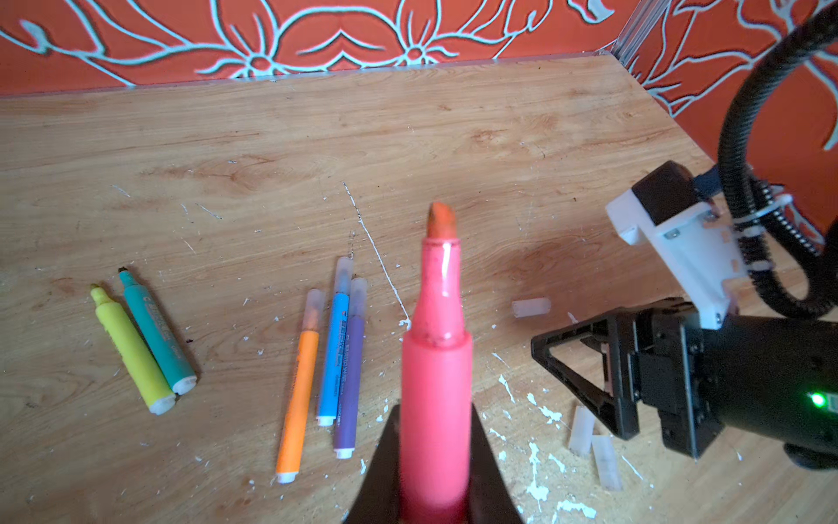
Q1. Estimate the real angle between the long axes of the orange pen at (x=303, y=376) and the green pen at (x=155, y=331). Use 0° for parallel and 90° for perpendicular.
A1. 42°

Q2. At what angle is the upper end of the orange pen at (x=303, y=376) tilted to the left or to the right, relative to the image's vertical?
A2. 9° to the right

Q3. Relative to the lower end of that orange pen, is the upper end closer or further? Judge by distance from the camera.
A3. further

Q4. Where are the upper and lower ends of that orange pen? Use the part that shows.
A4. (x=317, y=289) and (x=286, y=483)

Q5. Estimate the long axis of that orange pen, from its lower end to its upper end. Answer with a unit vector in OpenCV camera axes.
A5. x=-0.01, y=-0.88, z=0.47

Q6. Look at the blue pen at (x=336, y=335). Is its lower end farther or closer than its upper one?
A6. closer

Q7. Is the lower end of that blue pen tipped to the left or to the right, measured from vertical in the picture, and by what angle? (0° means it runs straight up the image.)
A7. 6° to the left

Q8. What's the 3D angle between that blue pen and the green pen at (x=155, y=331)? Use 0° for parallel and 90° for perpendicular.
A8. 42°

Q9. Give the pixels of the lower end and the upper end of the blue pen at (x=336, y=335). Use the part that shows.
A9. (x=326, y=426) and (x=345, y=257)

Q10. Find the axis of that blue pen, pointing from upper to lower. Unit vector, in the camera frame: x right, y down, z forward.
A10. x=0.02, y=0.88, z=-0.48

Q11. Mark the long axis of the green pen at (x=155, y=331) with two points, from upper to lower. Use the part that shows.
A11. (x=121, y=267) and (x=188, y=391)

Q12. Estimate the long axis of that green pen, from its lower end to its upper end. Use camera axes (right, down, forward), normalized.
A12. x=-0.68, y=-0.68, z=0.27

